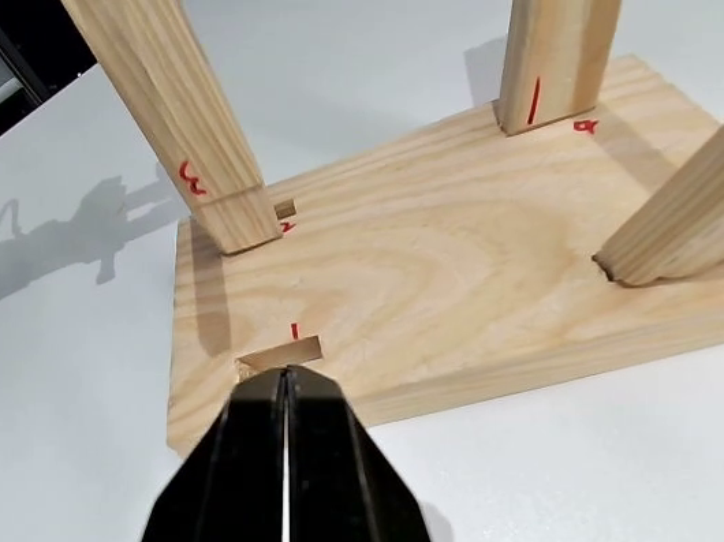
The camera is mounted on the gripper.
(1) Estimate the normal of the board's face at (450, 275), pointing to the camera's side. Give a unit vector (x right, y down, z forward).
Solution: (-0.19, -0.65, -0.73)
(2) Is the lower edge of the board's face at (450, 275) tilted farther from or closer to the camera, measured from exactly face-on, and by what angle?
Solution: Closer to the camera by 40 degrees.
